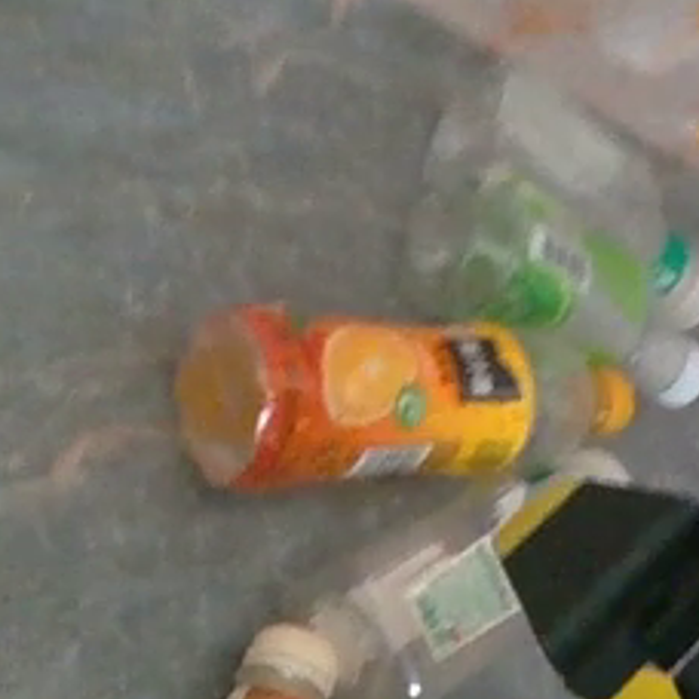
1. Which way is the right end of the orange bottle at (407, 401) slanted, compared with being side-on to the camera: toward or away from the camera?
Away.
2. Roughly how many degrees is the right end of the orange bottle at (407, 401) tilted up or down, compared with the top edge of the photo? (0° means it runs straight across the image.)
0°.
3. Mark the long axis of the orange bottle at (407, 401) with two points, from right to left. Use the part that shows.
(633, 401) and (176, 401)
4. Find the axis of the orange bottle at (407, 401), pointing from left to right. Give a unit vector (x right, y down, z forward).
x=0.80, y=0.03, z=0.60
